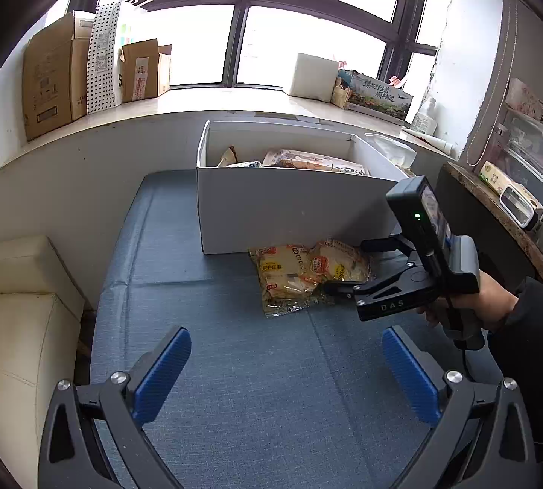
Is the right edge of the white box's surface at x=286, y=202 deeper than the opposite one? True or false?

true

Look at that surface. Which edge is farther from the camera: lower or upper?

the lower edge

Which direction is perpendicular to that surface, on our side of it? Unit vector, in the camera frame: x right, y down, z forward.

x=0.19, y=0.69, z=-0.70

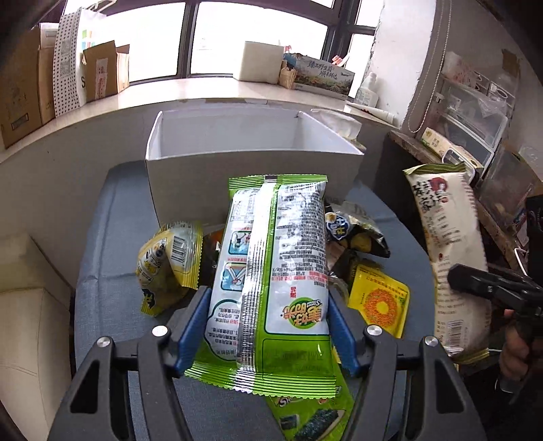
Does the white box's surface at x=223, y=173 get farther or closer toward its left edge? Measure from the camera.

closer

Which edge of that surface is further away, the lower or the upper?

the lower edge

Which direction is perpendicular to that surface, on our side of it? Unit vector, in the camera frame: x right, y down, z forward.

x=0.37, y=0.68, z=-0.64

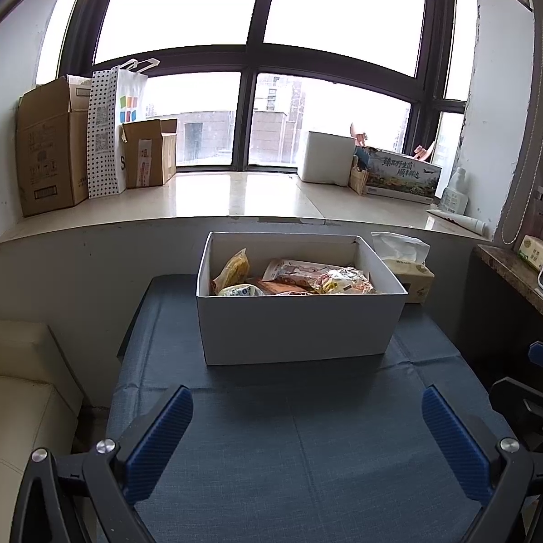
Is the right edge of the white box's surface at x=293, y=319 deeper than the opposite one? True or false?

true

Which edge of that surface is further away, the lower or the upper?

the lower edge

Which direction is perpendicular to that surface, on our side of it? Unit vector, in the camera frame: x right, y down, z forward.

x=0.11, y=0.50, z=-0.86

